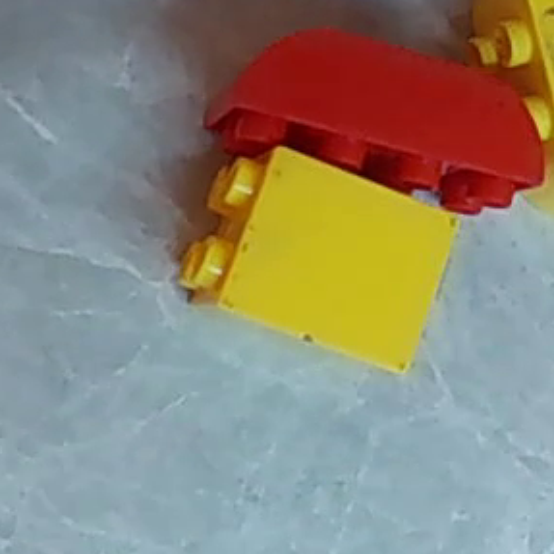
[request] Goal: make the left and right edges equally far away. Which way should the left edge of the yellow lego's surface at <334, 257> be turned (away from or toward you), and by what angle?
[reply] turn it away from me by 15 degrees
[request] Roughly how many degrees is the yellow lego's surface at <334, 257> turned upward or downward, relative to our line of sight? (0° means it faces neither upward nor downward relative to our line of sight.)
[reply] upward by 1 degree
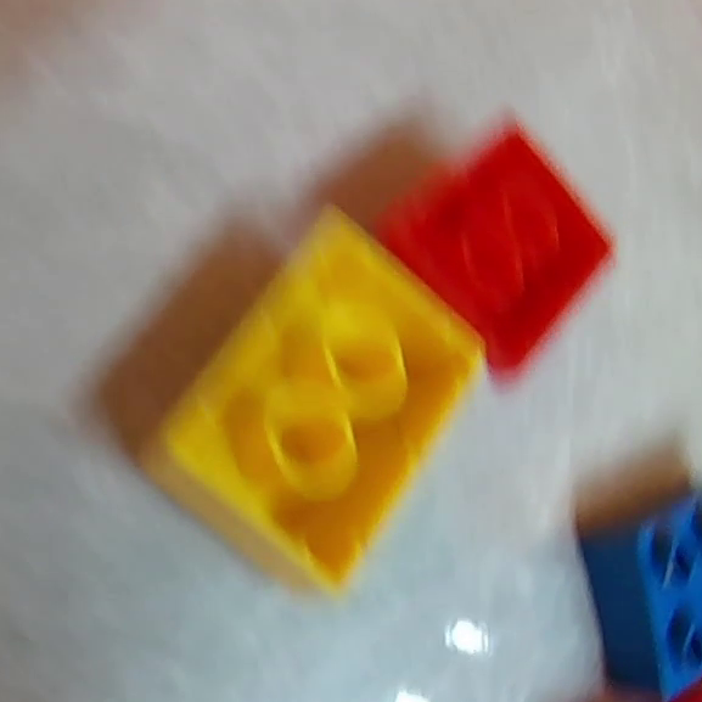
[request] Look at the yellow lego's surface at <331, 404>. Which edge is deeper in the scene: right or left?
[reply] the right edge
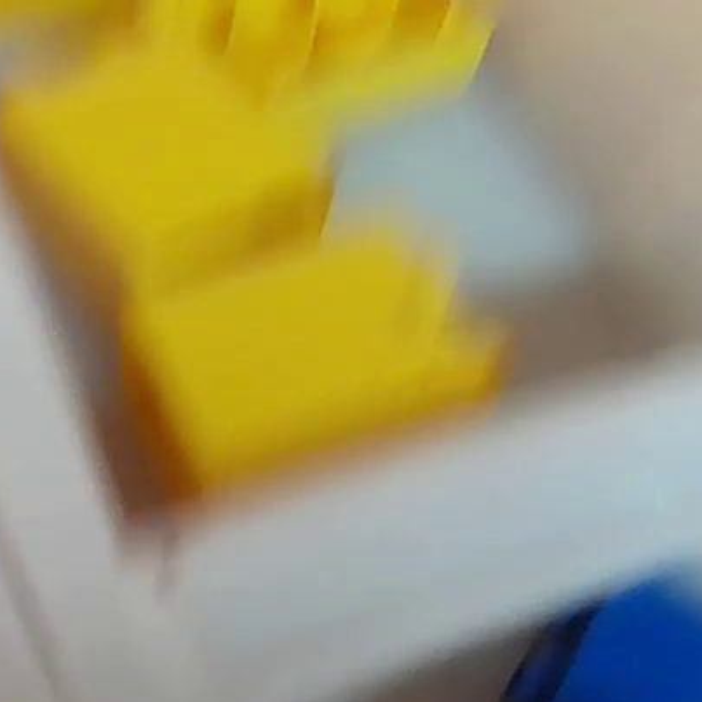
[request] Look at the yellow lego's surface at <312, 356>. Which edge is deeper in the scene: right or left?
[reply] the right edge
